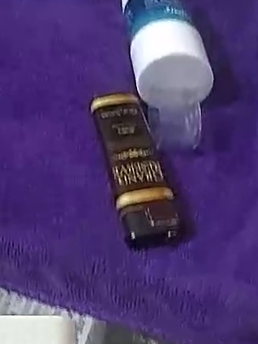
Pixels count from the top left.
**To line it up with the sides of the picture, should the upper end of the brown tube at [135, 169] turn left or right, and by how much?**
turn it 17° right

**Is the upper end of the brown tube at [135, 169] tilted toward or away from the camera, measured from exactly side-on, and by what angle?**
38° away

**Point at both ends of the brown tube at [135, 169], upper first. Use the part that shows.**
[111, 93] and [158, 246]

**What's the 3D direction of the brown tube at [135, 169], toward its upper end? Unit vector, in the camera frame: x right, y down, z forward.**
[-0.22, -0.77, 0.60]

